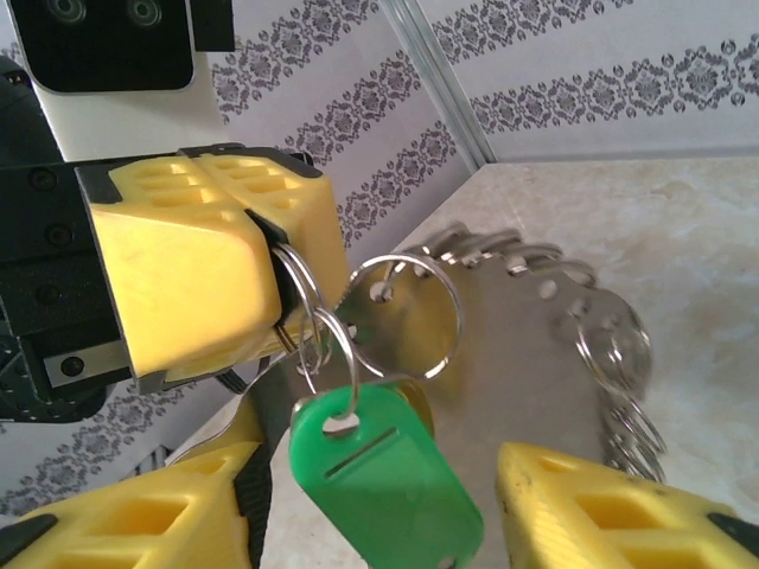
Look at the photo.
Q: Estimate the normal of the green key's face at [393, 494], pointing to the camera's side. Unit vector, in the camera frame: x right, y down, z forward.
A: [0.18, 0.23, -0.96]
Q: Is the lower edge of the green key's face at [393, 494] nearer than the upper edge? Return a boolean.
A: false
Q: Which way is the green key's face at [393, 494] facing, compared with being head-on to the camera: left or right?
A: right
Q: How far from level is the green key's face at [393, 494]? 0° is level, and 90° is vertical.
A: 80 degrees
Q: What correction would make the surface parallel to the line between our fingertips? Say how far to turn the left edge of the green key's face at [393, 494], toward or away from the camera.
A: turn it 10 degrees away from the camera
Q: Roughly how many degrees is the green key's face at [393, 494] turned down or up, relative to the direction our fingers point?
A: 12 degrees up
